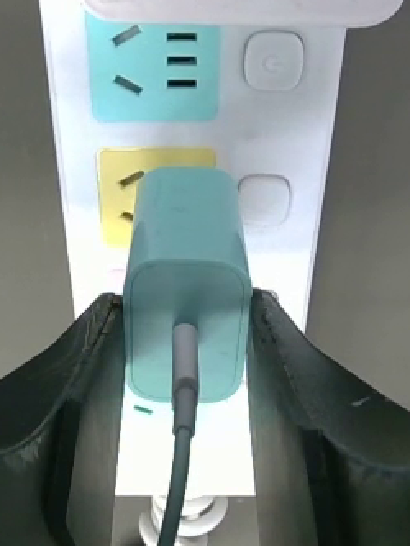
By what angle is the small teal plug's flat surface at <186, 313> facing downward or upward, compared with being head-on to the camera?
35° down.
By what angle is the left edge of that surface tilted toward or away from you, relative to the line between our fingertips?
2° toward.
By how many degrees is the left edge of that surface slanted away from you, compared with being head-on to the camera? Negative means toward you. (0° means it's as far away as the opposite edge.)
-2
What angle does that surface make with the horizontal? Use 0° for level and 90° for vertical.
5°.
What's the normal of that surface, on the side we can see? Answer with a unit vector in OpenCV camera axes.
(0.05, 0.52, -0.85)
